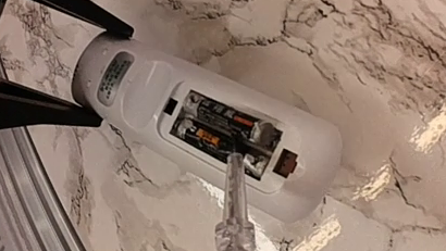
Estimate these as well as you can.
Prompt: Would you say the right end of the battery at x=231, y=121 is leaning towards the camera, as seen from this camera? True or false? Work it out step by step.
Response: Ends: right x=277, y=140; left x=184, y=101
Axis, left to right (right, down, forward): x=0.86, y=0.37, z=-0.37
Result: True

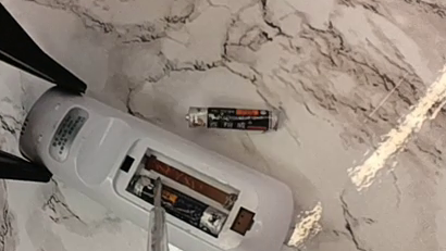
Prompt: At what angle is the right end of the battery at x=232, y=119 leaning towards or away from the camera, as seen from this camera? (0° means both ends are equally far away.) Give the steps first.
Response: Ends: right x=278, y=121; left x=186, y=116
Axis, left to right (right, down, forward): x=1.00, y=0.05, z=0.04
Result: 4° away

